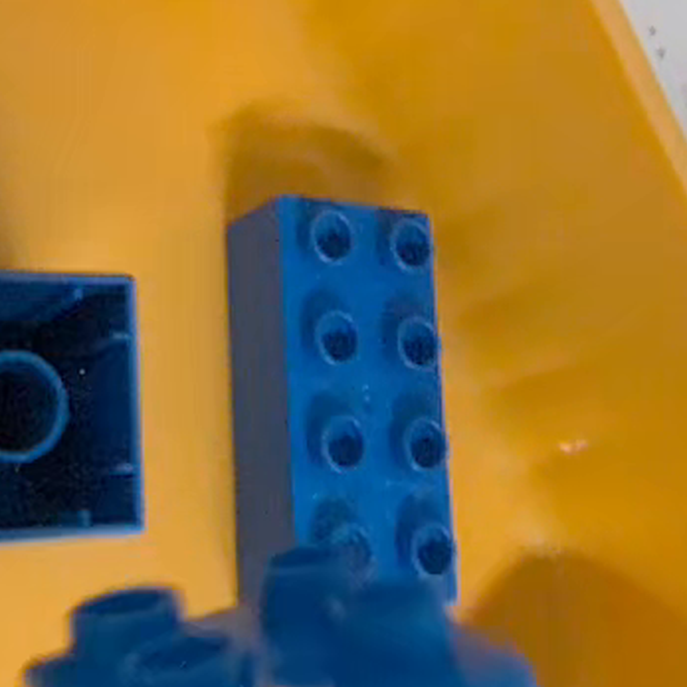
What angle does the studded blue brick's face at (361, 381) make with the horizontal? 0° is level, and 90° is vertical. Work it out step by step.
Normal (right, down, forward): (0.35, -0.16, -0.92)
Up: (0.54, -0.17, -0.83)
Result: 12 degrees
